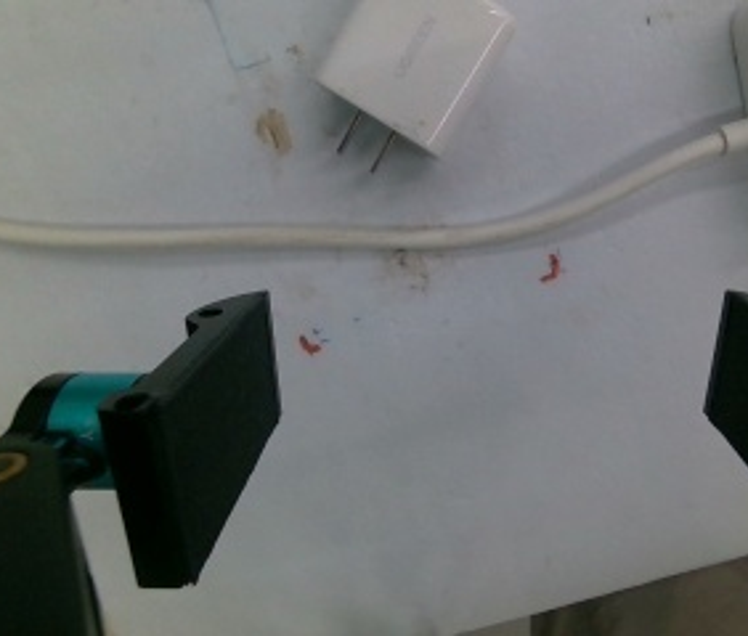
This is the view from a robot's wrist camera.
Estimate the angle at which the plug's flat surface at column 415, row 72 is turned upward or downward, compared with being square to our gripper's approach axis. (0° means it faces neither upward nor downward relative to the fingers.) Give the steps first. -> Normal (right, down, forward): (-0.10, 0.19, -0.98)
Fingers: (0.11, -0.30, 0.95)
Result: upward by 7°
